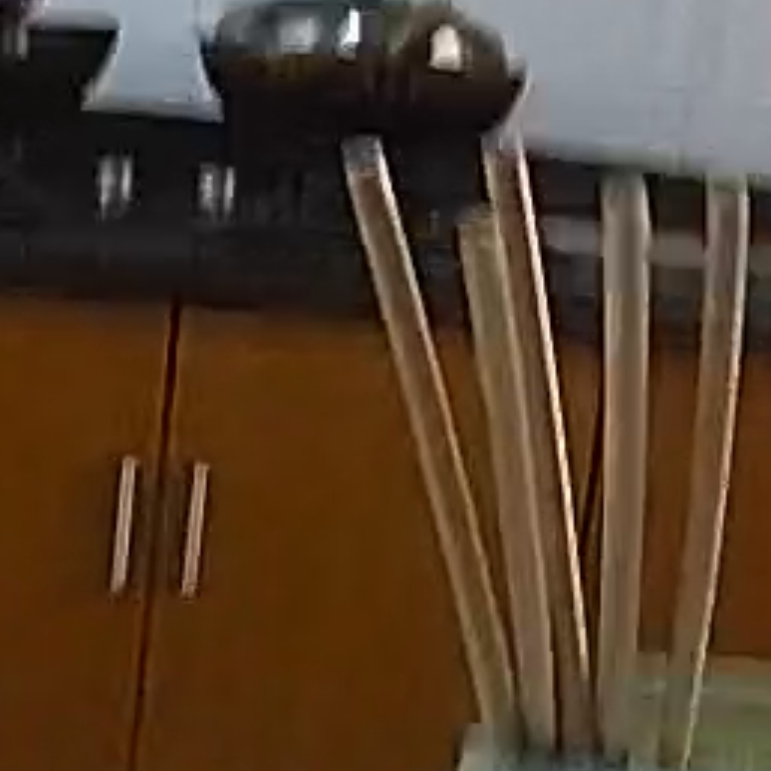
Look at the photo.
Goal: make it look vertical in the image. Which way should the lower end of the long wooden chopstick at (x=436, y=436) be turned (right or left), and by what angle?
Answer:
turn it 14° left
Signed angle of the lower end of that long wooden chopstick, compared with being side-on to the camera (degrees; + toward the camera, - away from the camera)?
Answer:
-23
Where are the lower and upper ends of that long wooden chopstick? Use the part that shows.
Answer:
(x=506, y=735) and (x=356, y=140)
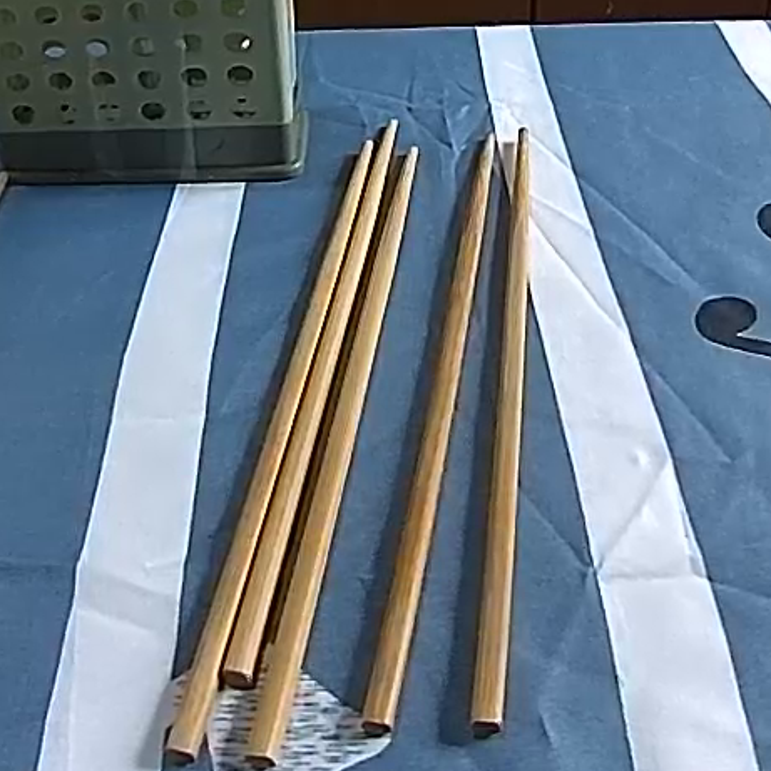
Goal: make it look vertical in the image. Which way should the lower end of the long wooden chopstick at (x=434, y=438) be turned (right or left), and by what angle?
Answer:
turn it 11° right
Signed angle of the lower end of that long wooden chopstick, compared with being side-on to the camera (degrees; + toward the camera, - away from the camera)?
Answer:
48
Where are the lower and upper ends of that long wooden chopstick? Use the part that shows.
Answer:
(x=374, y=735) and (x=486, y=137)
